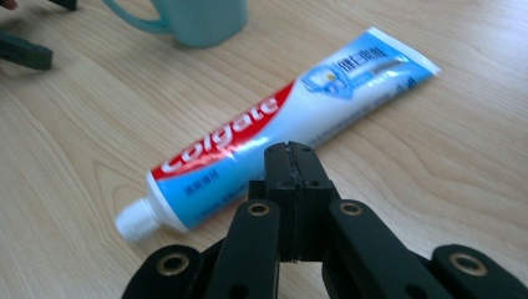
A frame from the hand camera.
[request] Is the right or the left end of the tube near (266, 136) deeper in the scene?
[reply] the right end
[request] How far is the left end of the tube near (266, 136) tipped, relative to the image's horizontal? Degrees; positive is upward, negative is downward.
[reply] -33
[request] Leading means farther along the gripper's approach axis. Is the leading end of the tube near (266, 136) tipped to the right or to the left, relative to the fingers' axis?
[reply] to the right
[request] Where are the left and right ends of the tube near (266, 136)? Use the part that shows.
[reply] (118, 230) and (421, 37)
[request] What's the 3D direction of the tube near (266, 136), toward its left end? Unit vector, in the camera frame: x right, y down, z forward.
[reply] [-0.80, 0.52, -0.29]
